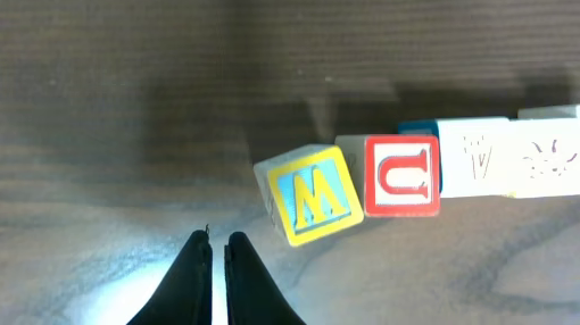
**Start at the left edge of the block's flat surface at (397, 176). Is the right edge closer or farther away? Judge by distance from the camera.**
farther away

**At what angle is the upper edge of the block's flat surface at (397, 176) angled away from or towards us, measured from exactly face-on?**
3° towards

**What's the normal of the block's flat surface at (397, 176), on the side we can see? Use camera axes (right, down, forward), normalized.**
(0.23, 0.02, -0.97)

